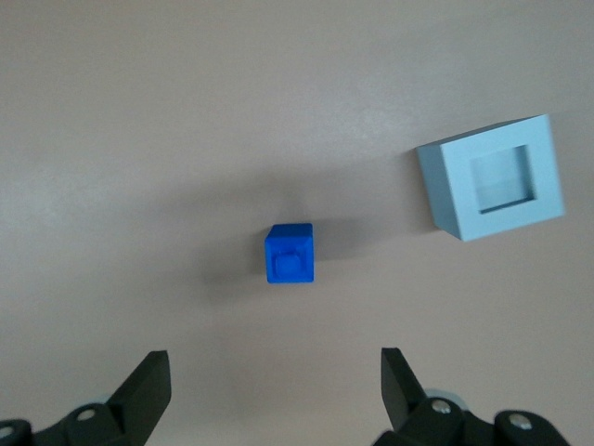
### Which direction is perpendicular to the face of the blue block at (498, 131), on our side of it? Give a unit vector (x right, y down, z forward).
x=-0.05, y=0.17, z=-0.98

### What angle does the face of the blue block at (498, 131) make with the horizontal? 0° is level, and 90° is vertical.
0 degrees

